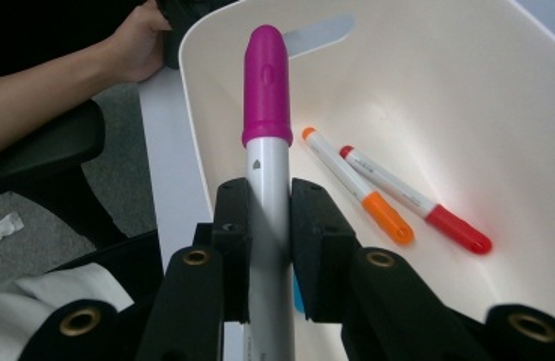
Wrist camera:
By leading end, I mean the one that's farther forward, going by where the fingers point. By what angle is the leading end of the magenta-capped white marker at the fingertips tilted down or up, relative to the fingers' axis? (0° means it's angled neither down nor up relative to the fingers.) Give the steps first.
Ends: upper column 265, row 26; lower column 271, row 359
Axis, lower to upper (right, down, forward): (-0.03, -0.96, 0.29)
Fingers: (-0.12, -0.31, 0.94)
Result: Up by 55°.

